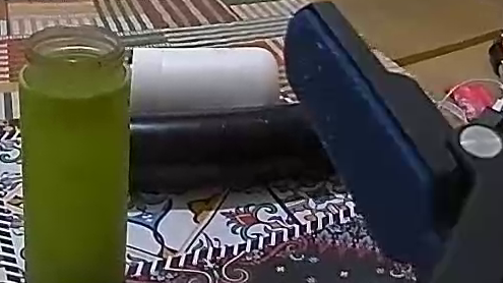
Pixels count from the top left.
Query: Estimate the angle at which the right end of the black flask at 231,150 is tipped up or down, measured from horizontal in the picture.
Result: Up by 5 deg
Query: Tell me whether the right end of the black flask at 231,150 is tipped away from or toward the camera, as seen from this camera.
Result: Away
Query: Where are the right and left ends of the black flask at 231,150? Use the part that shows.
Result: 331,139 and 129,155
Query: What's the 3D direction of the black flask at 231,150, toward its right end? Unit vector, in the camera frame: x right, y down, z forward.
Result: x=0.96, y=-0.05, z=0.27
